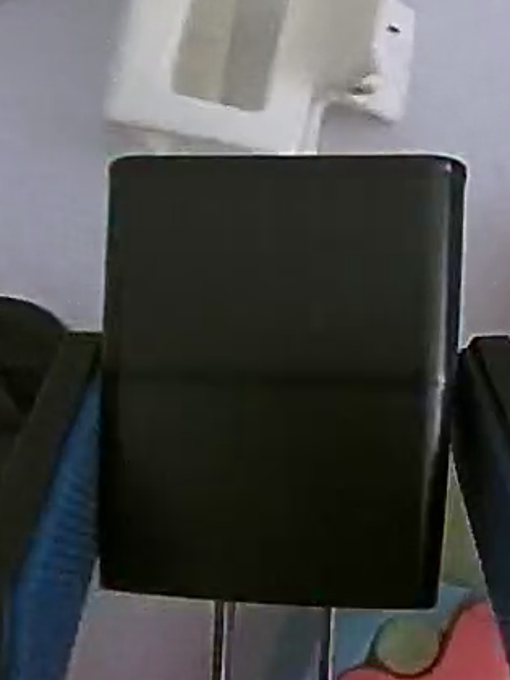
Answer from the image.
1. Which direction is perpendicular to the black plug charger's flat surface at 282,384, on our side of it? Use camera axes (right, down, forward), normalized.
x=-0.17, y=-0.03, z=-0.98
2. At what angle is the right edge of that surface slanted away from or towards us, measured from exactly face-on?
Towards by 9 degrees
